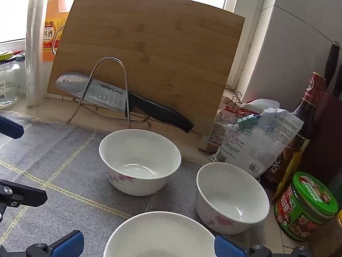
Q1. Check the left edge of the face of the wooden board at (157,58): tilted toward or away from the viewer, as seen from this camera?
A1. Away.

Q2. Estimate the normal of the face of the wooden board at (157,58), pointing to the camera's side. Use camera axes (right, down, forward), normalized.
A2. x=-0.09, y=0.10, z=-0.99

